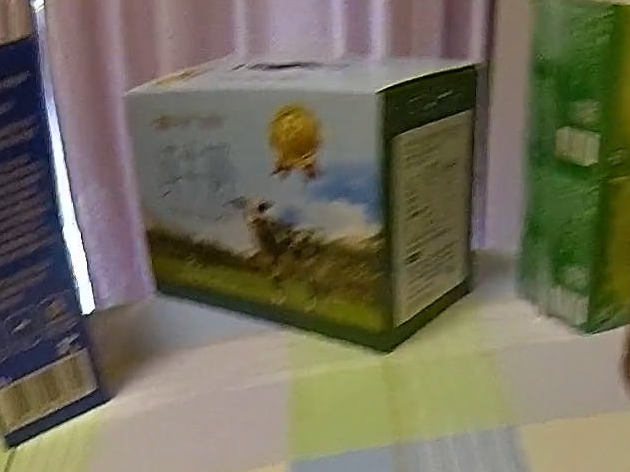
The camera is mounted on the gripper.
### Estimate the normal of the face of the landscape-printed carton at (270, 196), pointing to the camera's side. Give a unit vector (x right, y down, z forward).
(-0.63, 0.34, -0.70)

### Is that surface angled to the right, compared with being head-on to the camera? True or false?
False.

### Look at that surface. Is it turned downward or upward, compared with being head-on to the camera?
Downward.

